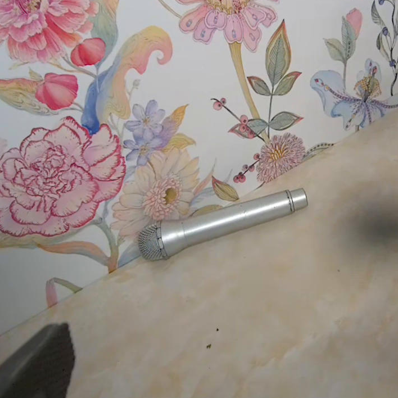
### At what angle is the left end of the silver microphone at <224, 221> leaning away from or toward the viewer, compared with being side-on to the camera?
3° away

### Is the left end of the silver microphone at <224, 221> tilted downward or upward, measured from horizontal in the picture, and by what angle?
17° down

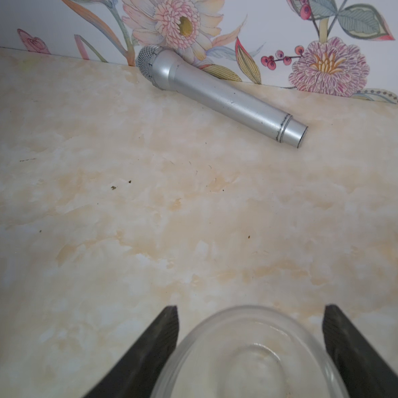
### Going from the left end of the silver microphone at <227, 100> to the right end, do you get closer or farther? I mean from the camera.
closer

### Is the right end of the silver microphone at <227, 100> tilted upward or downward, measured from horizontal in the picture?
down

